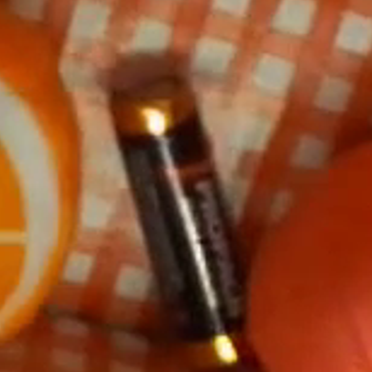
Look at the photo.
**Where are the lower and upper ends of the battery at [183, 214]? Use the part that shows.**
[227, 368] and [139, 57]

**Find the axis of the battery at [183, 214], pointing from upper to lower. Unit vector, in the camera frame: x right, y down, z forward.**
[0.26, 0.91, 0.33]

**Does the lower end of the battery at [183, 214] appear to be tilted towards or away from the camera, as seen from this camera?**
away

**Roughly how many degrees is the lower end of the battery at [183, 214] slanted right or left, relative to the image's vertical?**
right by 16°

